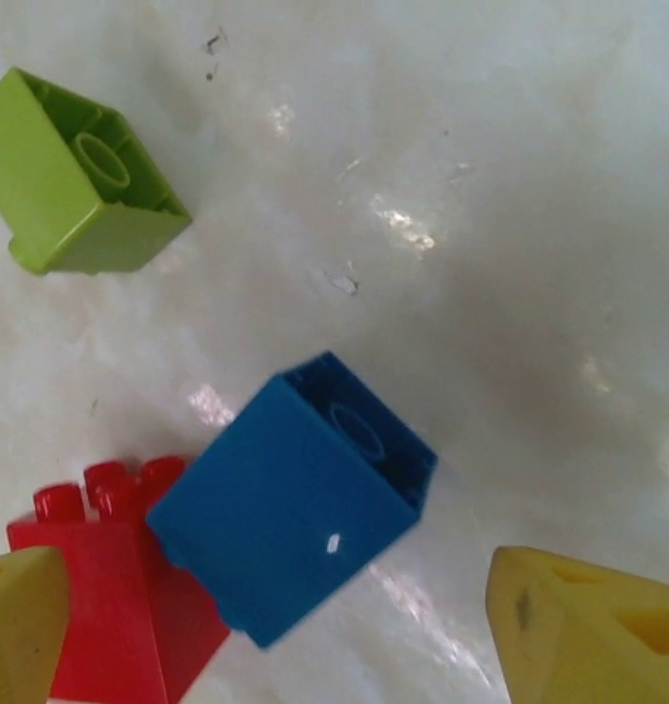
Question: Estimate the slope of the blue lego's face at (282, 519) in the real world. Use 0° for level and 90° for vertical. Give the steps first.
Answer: Normal (right, down, forward): (-0.25, 0.09, -0.96)
Up: (-0.25, 0.12, -0.96)
Result: 2 degrees

